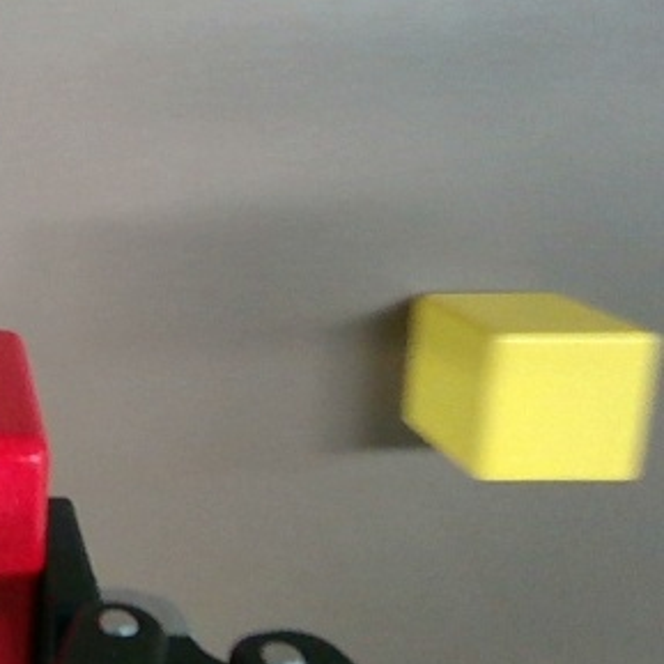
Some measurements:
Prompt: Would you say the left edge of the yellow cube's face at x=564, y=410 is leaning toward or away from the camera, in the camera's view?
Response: toward the camera

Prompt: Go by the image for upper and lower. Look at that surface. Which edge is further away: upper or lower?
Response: the lower edge

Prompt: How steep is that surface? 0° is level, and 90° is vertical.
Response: 3°

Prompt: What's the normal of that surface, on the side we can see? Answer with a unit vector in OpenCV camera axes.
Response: x=0.33, y=0.26, z=-0.91

